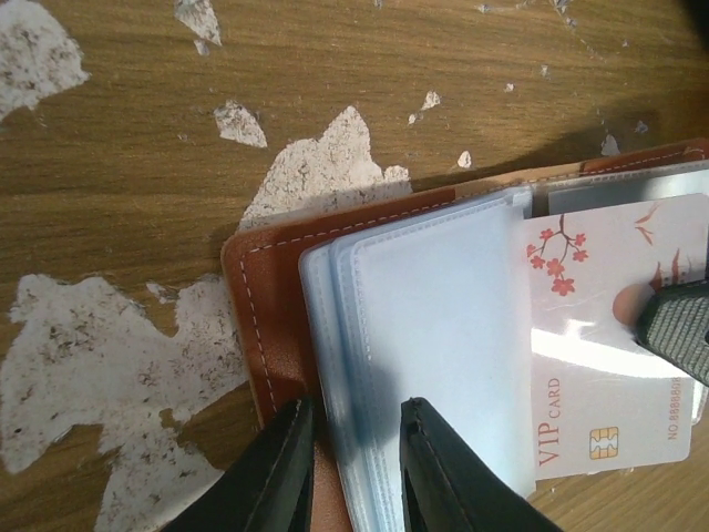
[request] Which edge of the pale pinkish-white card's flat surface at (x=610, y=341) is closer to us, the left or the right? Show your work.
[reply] Normal (right, down, forward): (0.08, 0.25, -0.97)
Result: Left
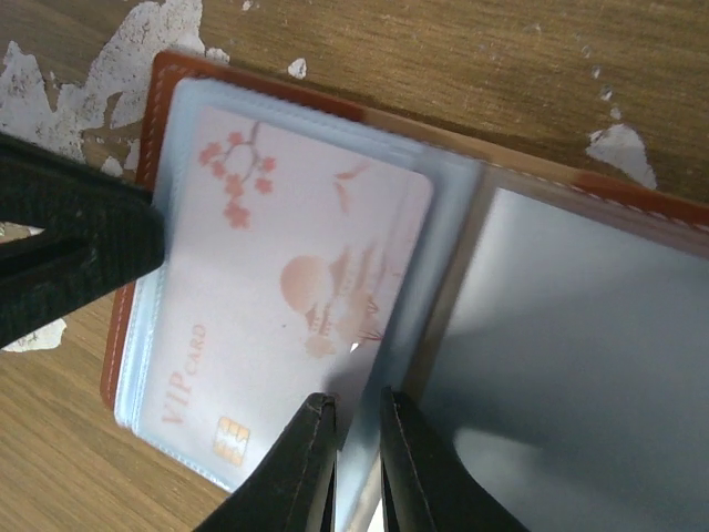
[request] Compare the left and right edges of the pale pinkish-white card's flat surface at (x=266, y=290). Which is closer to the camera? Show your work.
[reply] Normal (right, down, forward): (-0.35, 0.14, -0.93)
Result: Right
